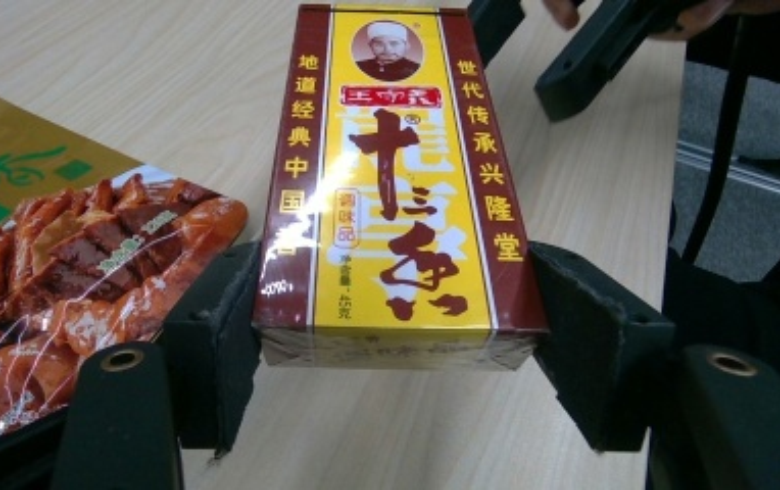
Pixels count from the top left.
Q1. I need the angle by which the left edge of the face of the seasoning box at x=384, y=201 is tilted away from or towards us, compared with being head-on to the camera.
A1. 7° towards

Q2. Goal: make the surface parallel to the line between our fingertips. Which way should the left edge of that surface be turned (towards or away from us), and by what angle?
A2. turn it 2° away from us

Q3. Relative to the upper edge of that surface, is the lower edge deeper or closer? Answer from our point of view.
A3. closer

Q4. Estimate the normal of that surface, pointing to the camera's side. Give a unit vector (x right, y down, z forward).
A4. [0.10, -0.56, -0.83]

